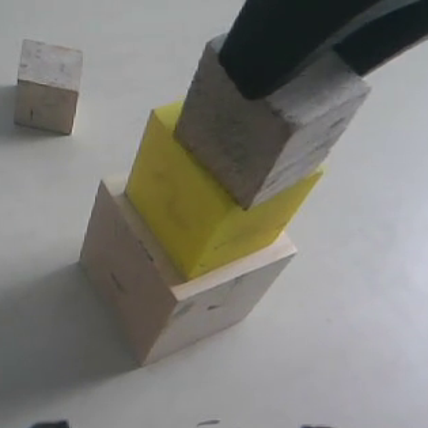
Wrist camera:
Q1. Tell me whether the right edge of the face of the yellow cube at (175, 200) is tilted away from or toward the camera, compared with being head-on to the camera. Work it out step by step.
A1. Normal (right, down, forward): [-0.76, 0.30, -0.58]
Result: toward

